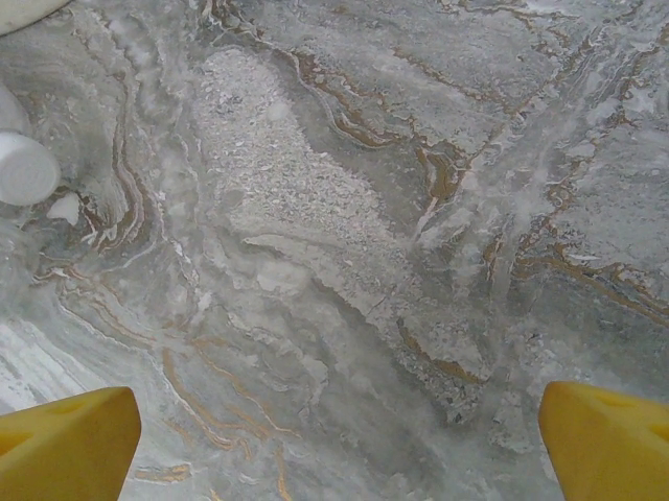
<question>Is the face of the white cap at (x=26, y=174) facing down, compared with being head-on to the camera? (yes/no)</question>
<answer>Yes</answer>
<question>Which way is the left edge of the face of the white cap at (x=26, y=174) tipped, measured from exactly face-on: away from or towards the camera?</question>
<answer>Towards</answer>
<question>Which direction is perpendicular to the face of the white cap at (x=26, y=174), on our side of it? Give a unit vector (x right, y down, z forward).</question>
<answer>x=0.82, y=0.42, z=-0.40</answer>
